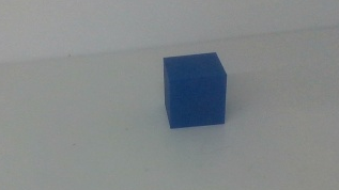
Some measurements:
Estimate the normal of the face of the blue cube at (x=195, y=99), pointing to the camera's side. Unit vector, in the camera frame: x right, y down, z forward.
(0.04, 0.52, -0.85)

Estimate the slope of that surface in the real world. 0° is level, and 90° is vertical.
85 degrees

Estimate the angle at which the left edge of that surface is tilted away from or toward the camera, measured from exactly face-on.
Toward by 6 degrees

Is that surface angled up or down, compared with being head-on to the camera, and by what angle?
Down by 32 degrees

